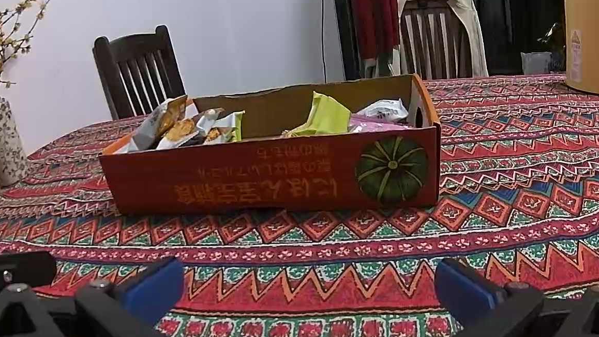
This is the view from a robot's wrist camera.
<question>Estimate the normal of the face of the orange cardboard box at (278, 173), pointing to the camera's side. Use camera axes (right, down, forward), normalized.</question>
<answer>x=-0.19, y=0.45, z=-0.87</answer>
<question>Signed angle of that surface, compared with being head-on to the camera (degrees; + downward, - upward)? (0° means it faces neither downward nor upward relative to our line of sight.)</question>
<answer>29</answer>
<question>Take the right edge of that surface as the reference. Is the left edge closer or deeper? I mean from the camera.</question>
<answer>deeper</answer>
